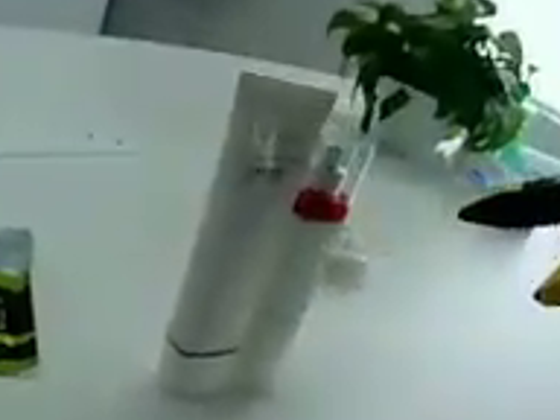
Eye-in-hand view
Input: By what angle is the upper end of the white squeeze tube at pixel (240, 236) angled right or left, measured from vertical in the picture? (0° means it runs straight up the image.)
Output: 17 degrees right
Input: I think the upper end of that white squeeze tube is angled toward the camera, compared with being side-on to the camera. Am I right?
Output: yep
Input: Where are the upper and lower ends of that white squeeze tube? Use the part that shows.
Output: (289, 75) and (190, 397)
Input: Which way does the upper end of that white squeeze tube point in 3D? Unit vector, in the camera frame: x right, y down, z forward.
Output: x=0.29, y=-0.89, z=-0.34
